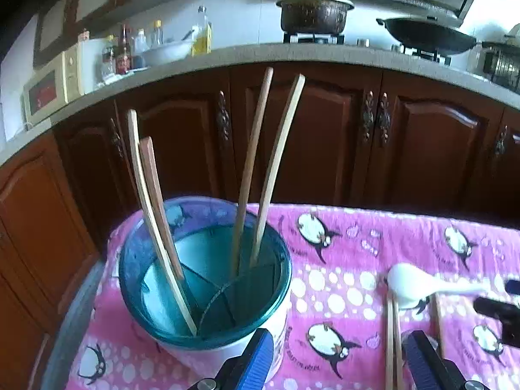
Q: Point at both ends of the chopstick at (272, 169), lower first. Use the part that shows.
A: (252, 267) and (302, 74)
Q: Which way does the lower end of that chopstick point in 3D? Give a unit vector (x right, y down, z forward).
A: (-0.20, 0.97, 0.14)
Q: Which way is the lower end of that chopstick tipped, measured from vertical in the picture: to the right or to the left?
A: left
